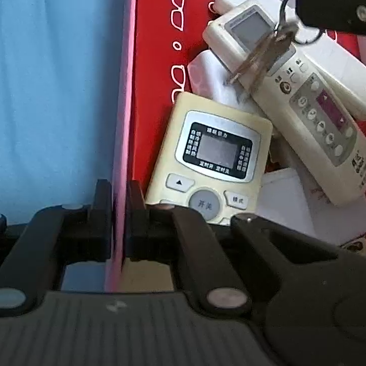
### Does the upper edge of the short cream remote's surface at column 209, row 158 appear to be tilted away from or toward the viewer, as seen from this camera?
away

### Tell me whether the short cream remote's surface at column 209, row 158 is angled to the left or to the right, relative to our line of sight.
right

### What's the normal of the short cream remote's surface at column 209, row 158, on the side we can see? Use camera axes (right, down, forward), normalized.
[0.26, -0.20, -0.94]

